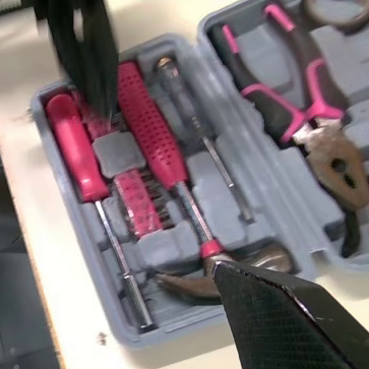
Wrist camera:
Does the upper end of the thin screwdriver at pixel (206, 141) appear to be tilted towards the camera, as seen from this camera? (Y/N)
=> N
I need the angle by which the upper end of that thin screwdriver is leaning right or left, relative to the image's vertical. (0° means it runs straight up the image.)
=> 30° left
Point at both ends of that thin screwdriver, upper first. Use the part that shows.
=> (159, 60) and (252, 221)
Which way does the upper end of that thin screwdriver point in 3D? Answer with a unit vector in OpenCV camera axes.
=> (-0.42, -0.81, 0.41)
